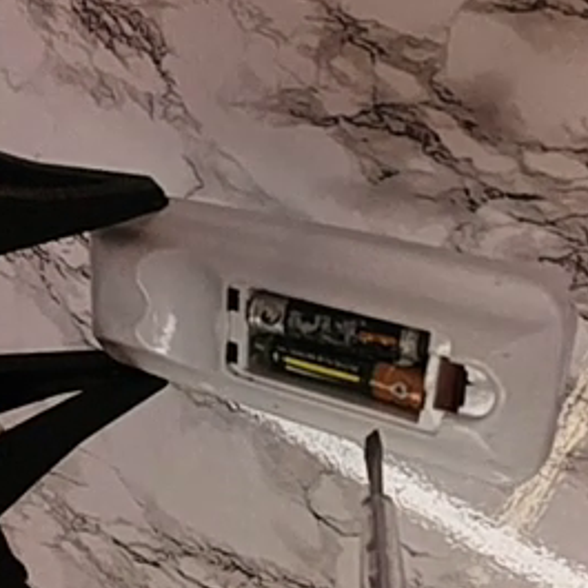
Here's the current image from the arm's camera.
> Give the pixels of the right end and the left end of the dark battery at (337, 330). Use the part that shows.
(427, 352) and (247, 308)
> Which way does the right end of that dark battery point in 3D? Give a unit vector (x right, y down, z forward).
(0.86, 0.20, -0.48)
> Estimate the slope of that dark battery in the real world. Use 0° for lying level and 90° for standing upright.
2°.
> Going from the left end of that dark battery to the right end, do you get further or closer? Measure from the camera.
Closer.
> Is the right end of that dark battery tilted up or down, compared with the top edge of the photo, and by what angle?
14° down.
